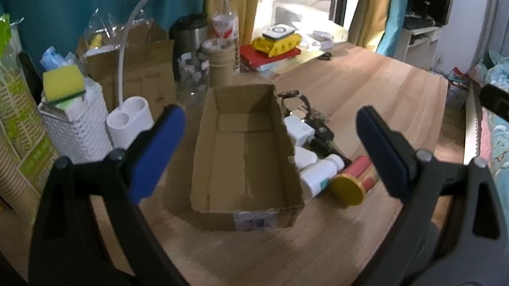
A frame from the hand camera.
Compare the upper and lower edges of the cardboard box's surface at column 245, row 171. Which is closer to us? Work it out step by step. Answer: Normal (right, down, forward): x=0.00, y=-0.68, z=-0.73
Result: the lower edge
